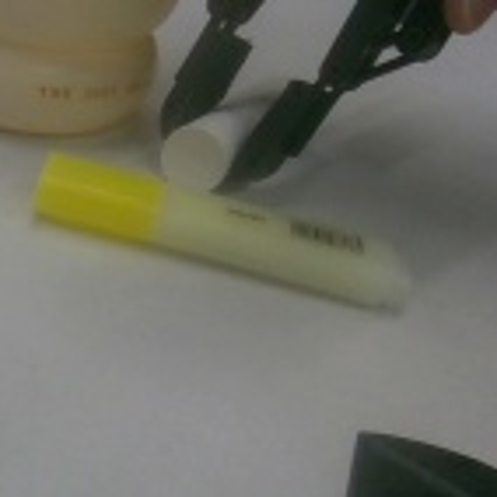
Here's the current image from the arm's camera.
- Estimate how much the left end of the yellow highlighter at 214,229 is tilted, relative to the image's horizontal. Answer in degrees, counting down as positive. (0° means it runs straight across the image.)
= -16
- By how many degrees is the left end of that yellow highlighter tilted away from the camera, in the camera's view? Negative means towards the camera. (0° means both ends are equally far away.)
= -8
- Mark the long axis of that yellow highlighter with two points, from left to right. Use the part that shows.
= 39,180 and 410,285
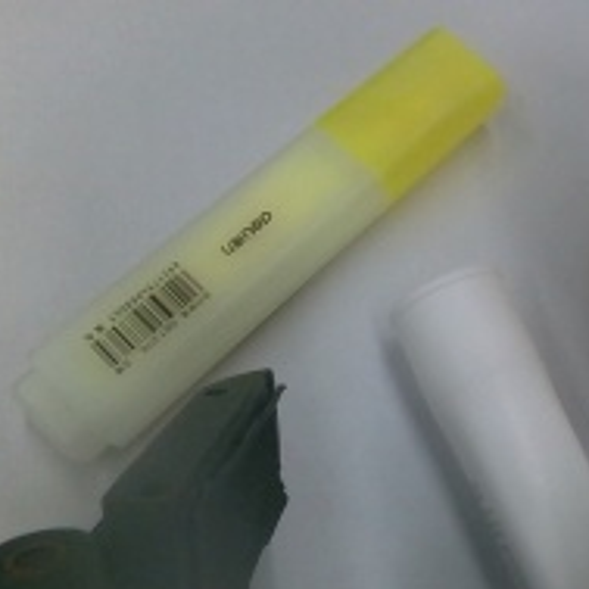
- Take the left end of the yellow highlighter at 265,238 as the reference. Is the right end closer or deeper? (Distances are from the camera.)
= deeper
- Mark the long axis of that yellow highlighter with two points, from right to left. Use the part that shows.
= 480,49 and 44,436
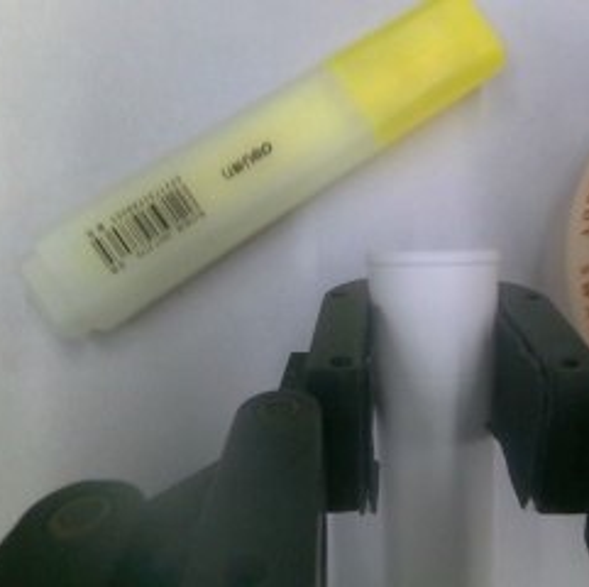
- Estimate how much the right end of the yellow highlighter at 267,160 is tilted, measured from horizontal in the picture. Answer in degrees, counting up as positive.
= 32
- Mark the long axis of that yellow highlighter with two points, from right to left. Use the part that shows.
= 489,20 and 37,308
